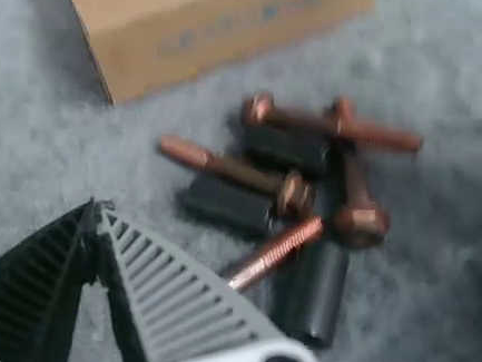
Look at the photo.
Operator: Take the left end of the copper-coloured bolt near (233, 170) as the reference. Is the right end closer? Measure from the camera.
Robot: Yes
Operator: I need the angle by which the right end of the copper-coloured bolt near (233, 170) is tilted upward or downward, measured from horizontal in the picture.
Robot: 21 degrees down
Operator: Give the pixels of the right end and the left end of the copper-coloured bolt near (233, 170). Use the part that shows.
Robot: (313, 202) and (160, 141)
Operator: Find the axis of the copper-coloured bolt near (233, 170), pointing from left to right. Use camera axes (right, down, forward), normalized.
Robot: [0.82, 0.33, -0.47]
